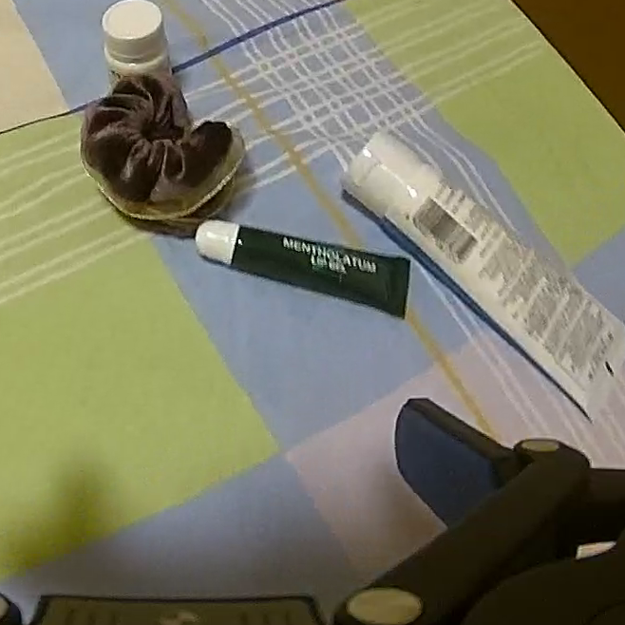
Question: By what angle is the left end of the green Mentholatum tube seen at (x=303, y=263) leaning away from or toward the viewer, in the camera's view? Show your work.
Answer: Ends: left (x=195, y=234); right (x=412, y=291)
Axis, right to left (right, down, forward): (-0.96, -0.25, -0.14)
Result: 6 degrees toward

